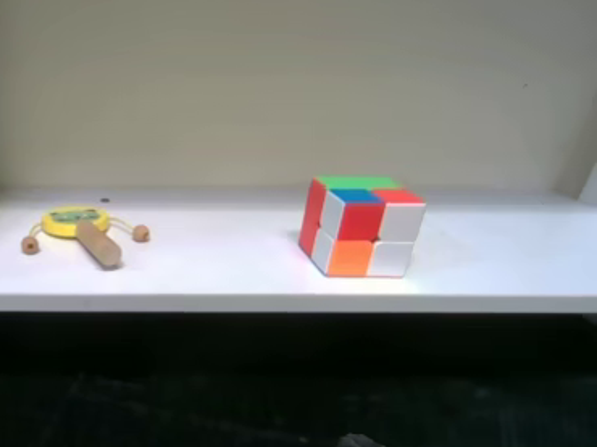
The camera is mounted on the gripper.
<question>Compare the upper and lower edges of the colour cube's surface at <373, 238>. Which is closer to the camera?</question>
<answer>Upper</answer>
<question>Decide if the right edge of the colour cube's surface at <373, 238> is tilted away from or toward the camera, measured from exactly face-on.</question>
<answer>Away</answer>
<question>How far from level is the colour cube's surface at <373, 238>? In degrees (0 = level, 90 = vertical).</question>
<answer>88°</answer>
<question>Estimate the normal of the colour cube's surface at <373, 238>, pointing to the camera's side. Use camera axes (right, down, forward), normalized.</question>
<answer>x=0.33, y=0.44, z=-0.83</answer>
